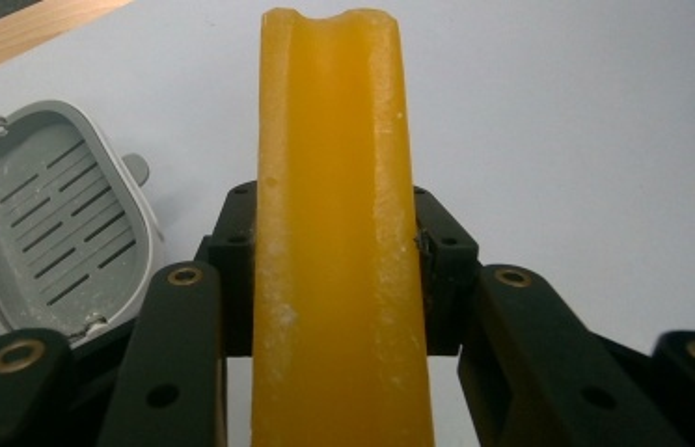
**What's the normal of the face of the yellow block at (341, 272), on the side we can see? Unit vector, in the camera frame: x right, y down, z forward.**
x=0.14, y=-0.31, z=-0.94

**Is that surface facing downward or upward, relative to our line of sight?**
Up.

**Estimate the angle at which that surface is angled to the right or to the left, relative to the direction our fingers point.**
2° right.

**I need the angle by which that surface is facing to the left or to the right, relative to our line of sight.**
8° right.

